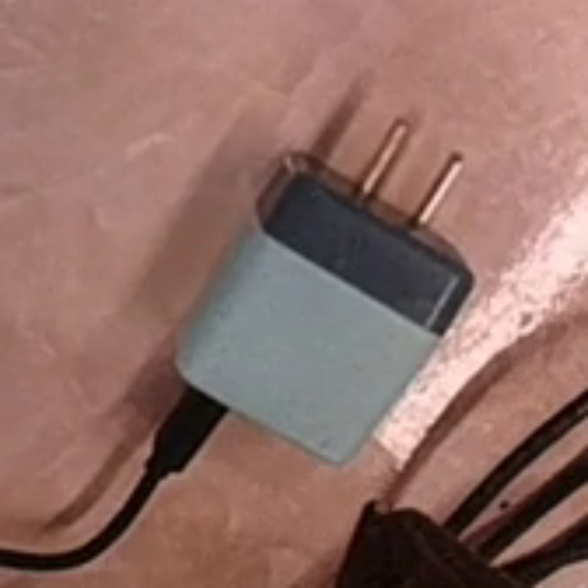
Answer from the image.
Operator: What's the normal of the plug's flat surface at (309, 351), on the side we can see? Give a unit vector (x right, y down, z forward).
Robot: x=0.07, y=0.33, z=-0.94
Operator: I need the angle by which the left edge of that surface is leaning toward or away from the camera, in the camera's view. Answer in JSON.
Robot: {"direction": "toward", "degrees": 5}
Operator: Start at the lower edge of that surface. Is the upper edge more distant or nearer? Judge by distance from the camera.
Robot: Nearer
